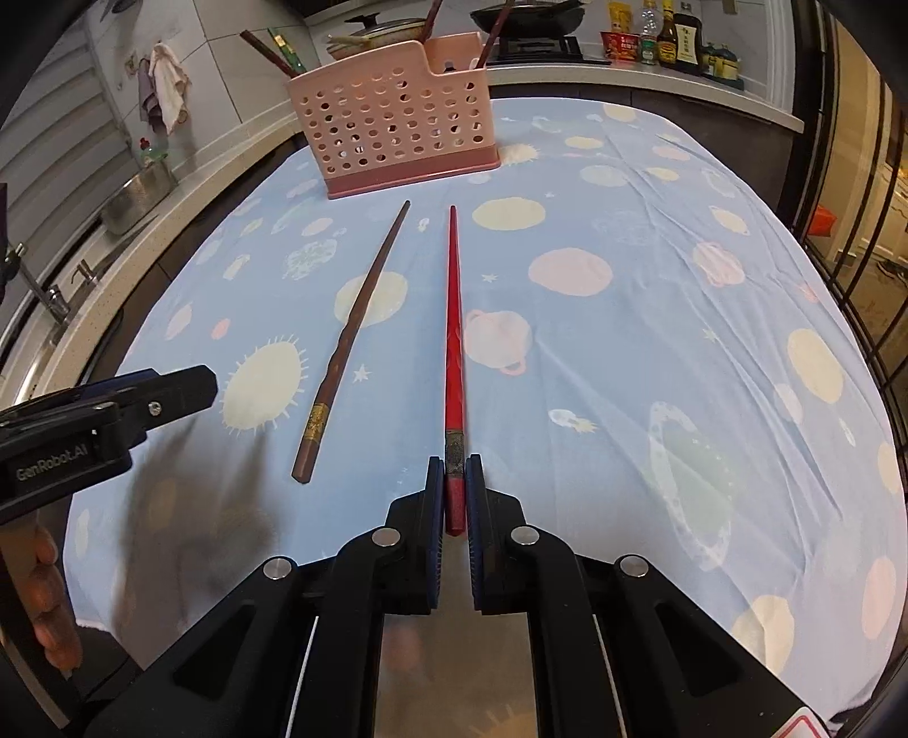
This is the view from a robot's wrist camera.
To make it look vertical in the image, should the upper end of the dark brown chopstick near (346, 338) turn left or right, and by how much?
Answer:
Turn it left by 21°
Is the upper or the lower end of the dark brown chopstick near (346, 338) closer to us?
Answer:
Lower
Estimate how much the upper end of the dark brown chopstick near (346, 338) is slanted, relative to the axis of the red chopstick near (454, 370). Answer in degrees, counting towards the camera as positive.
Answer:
7
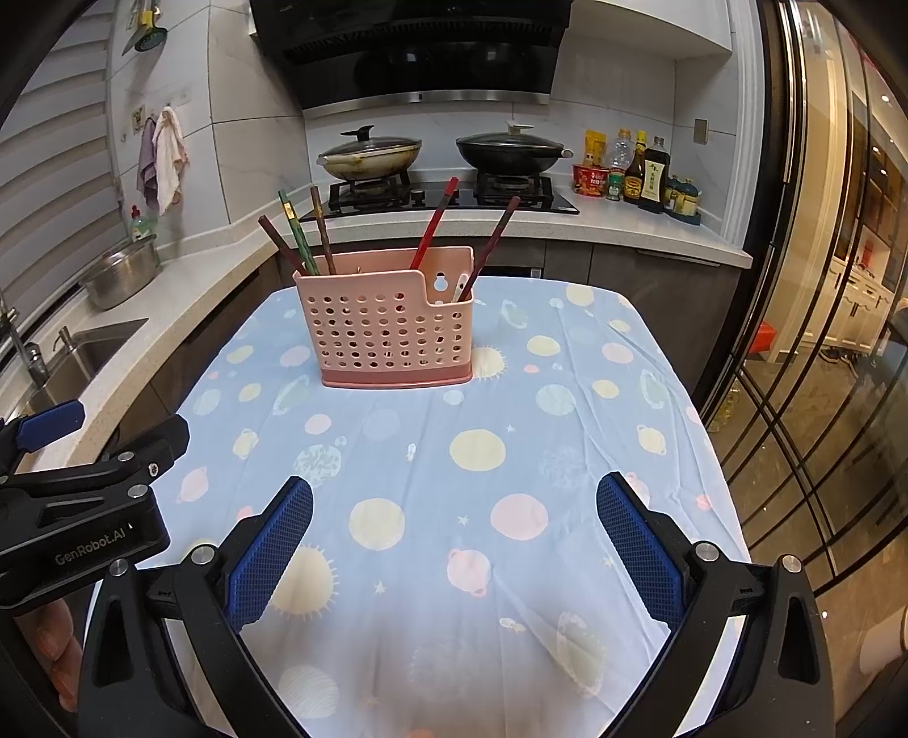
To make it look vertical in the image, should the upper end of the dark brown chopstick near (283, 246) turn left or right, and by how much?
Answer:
Turn it right by 39°
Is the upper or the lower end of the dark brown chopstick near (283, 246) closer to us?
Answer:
Upper
